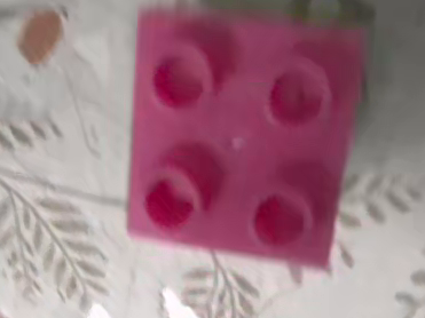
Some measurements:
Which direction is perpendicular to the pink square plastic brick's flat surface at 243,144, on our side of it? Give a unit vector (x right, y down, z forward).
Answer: (-0.17, 0.15, -0.97)
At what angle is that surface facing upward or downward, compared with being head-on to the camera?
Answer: Down by 8 degrees.
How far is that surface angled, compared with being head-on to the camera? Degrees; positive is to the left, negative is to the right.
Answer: 8
